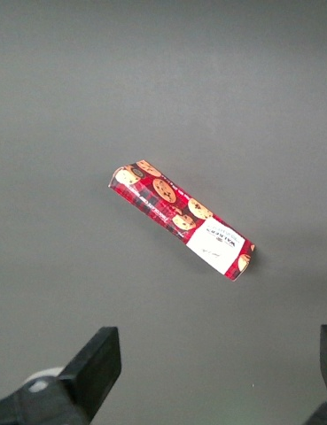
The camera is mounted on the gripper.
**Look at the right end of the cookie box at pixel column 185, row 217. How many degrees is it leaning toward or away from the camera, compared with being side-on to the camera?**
3 deg toward the camera.

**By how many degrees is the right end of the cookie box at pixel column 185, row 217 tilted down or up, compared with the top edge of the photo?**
39 deg down.

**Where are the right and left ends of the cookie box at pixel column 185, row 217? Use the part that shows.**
column 246, row 266 and column 120, row 165

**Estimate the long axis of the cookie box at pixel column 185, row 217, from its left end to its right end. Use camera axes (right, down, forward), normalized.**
(0.77, 0.63, -0.10)

